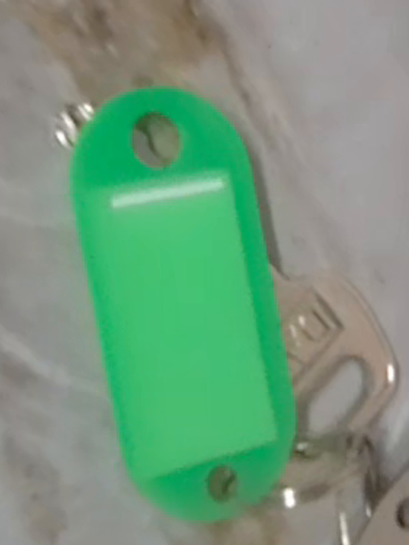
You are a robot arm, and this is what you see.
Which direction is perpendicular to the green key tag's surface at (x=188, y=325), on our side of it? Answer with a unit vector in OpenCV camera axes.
(0.14, -0.01, -0.99)

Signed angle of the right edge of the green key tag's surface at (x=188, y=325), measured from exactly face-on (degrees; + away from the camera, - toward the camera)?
7

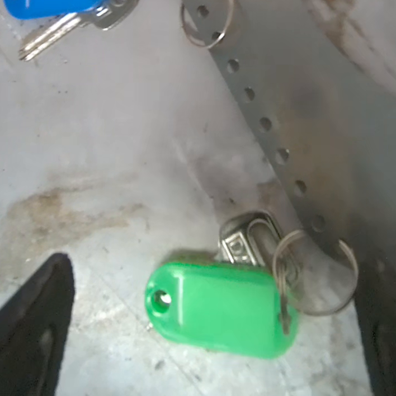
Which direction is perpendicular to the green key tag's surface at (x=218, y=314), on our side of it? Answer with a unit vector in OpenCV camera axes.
(-0.30, 0.23, -0.93)

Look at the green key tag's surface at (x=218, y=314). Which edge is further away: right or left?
the left edge

